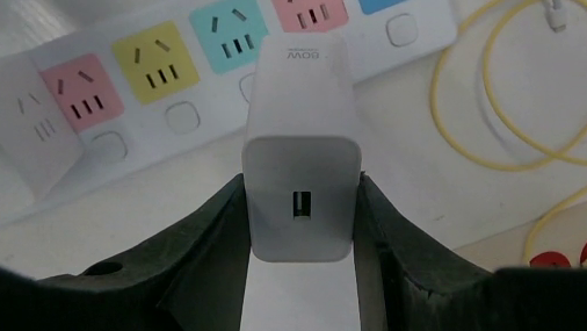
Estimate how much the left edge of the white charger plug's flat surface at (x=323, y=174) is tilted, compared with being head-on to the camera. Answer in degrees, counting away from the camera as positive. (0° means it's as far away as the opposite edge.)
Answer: -4
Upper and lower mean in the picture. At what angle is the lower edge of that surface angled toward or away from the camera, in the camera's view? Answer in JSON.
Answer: {"direction": "away", "degrees": 42}
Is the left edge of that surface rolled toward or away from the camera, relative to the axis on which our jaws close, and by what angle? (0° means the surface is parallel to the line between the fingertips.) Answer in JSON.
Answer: {"direction": "toward", "degrees": 3}
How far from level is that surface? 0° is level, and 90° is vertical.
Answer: 20 degrees
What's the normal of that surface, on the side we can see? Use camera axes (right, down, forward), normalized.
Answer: (0.00, 0.65, -0.76)
